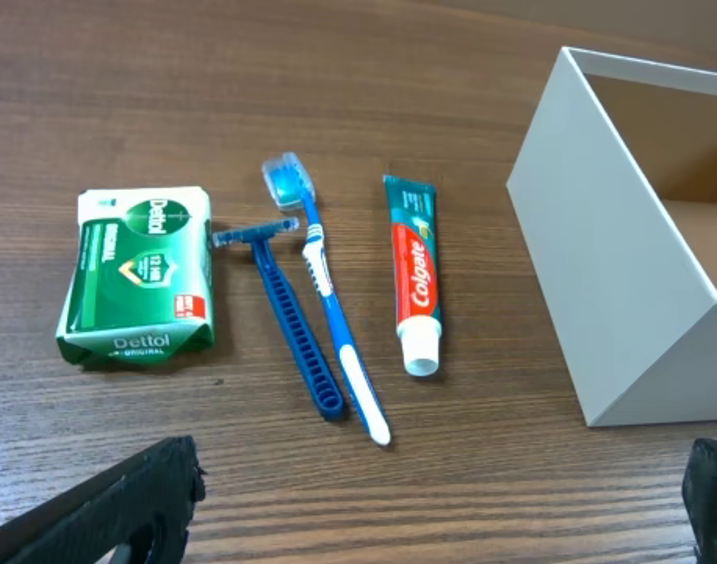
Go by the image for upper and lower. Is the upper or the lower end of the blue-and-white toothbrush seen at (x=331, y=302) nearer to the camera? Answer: lower
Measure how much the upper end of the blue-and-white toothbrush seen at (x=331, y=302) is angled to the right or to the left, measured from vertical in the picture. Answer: left by 18 degrees
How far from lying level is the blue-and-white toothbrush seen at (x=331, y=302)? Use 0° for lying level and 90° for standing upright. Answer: 1 degree
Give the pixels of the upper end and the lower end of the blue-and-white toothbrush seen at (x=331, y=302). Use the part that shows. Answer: (x=284, y=154) and (x=378, y=448)
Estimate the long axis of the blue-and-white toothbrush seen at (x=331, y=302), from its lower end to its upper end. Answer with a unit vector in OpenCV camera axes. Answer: x=-0.27, y=-0.75, z=0.61
